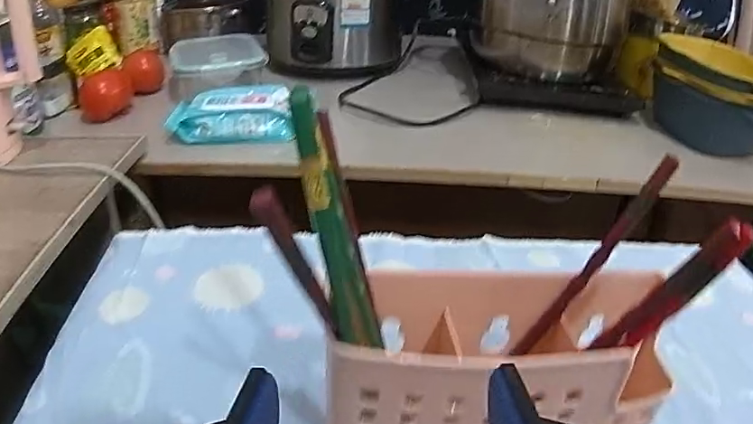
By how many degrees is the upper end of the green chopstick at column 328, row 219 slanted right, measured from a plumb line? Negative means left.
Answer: -12
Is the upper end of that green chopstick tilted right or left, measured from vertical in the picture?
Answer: Left.
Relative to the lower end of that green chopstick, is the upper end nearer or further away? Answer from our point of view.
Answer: Nearer.
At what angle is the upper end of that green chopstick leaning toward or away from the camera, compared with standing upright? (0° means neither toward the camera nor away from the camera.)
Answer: 0 deg.
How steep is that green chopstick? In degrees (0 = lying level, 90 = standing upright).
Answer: 78 deg.
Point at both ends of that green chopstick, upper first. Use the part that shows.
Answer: column 298, row 86 and column 360, row 351
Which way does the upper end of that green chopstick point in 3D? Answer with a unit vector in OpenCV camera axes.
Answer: x=-0.15, y=-0.83, z=-0.53
